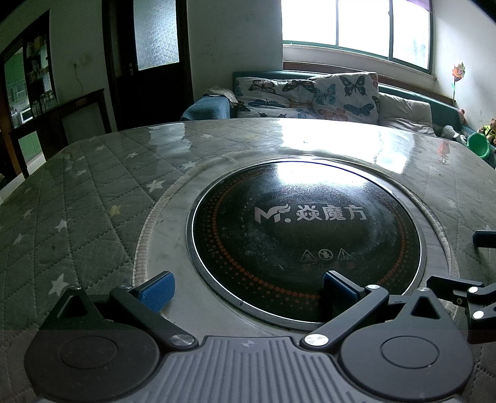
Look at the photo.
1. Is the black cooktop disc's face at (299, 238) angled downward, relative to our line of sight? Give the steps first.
Normal (right, down, forward): [-0.04, -0.82, -0.57]
Result: no
